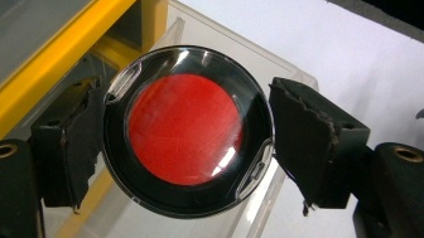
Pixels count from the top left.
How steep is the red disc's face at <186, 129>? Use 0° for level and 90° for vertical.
9 degrees
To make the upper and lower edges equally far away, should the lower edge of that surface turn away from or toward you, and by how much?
Turn it away from me by 10 degrees
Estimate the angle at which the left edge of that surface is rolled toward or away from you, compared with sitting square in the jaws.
Toward me by 1 degree
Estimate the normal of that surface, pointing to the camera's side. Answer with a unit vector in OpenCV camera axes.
x=0.19, y=-0.21, z=-0.96
